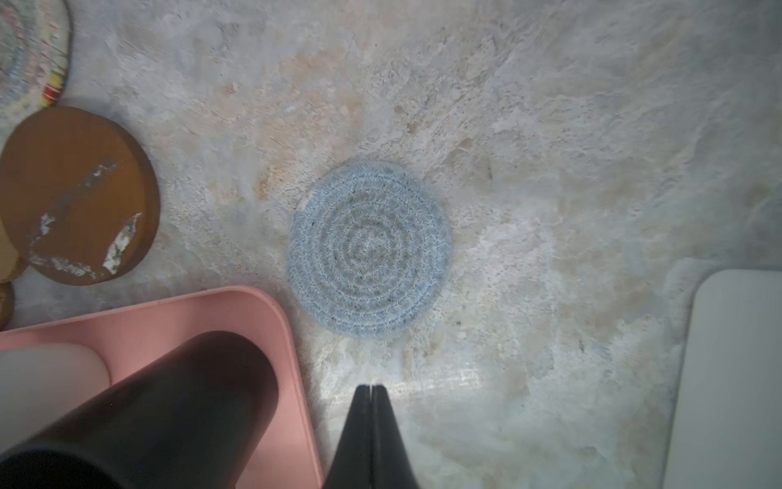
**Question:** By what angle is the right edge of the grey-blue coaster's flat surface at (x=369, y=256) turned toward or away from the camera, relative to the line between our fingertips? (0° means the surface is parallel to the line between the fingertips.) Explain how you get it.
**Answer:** Normal (right, down, forward): x=-0.02, y=0.14, z=-0.99
Line between the fingertips: x=1.00, y=0.01, z=0.06
Result: Toward by 4 degrees

